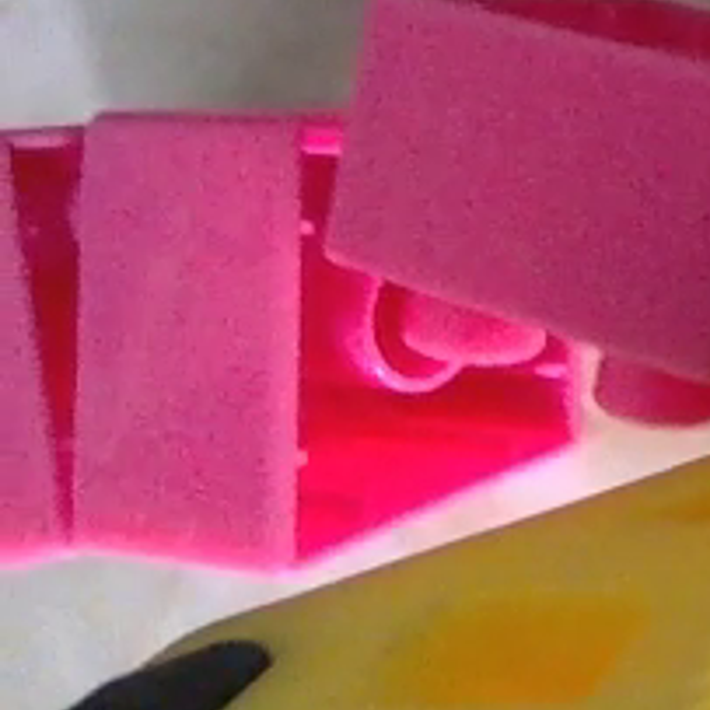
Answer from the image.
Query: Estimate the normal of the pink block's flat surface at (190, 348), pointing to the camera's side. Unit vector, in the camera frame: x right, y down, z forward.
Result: (-0.69, 0.15, -0.71)
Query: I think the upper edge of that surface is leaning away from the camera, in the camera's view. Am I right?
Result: no
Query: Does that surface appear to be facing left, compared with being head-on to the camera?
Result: yes
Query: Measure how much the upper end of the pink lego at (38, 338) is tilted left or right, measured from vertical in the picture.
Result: 1° right
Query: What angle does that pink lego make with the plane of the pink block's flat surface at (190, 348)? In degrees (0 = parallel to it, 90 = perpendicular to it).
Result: 3°
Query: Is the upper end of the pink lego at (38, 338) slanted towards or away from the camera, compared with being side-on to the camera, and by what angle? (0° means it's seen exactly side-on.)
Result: 1° towards the camera
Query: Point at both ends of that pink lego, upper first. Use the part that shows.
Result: (41, 132) and (34, 554)
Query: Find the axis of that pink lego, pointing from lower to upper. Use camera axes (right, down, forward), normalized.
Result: (-0.08, -1.00, -0.06)
